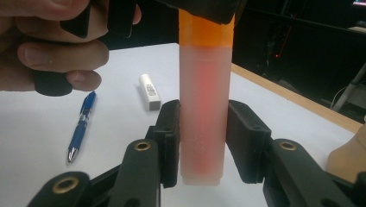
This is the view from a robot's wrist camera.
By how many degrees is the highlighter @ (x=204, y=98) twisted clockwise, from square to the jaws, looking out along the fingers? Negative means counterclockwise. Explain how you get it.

Ends: upper (x=208, y=9); lower (x=200, y=185)
Axis, lower to upper (right, down, forward): x=0.04, y=-0.99, z=-0.10
Fingers: x=0.00, y=-0.31, z=0.95
Result: 2

